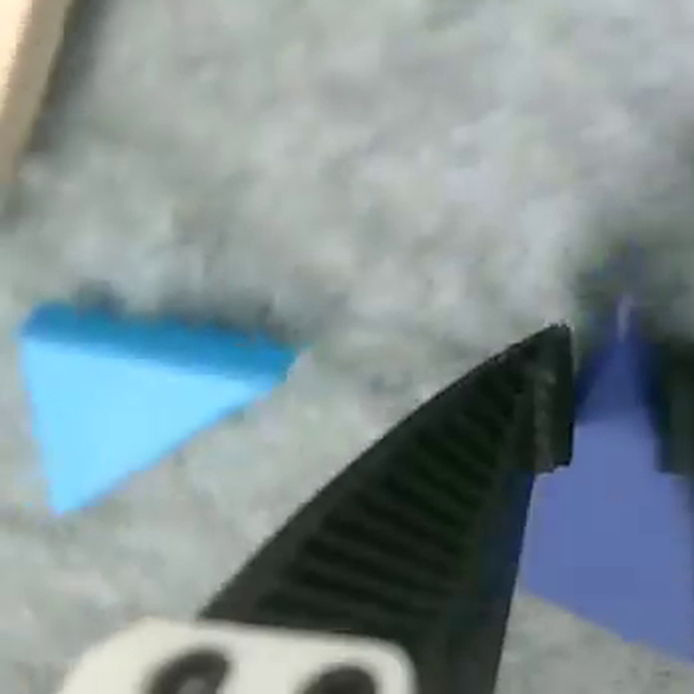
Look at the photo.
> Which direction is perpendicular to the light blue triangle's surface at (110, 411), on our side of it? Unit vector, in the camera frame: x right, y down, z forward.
[-0.31, 0.60, -0.74]
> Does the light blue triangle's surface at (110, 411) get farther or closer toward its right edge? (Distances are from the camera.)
closer
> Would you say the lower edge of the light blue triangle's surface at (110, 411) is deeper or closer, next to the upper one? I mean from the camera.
deeper
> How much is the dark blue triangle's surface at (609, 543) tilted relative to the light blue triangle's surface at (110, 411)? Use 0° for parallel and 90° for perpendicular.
3°
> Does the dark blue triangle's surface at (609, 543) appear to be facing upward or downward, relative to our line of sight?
downward
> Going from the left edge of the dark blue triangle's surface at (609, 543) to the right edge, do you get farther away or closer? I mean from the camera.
closer
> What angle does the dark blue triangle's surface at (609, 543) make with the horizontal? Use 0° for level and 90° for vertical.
3°
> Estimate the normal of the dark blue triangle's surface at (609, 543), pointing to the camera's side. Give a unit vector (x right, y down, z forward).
[-0.36, 0.59, -0.73]
